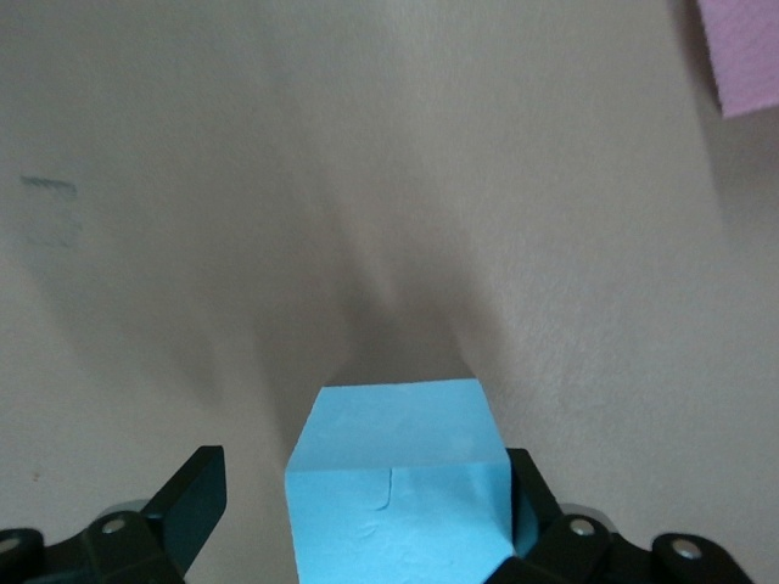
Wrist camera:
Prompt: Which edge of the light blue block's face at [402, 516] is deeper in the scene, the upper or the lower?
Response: the lower edge

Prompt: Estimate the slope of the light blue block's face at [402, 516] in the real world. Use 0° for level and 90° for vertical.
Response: 5 degrees

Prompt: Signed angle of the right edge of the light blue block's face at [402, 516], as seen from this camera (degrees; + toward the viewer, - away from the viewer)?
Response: -3

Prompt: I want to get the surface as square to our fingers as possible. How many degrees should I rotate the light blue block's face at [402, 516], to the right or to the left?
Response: turn it to the left by 1 degree

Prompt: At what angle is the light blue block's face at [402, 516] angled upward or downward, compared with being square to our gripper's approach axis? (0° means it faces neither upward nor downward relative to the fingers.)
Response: downward by 3 degrees

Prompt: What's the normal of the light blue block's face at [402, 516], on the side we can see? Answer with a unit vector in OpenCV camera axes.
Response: x=0.01, y=0.13, z=-0.99

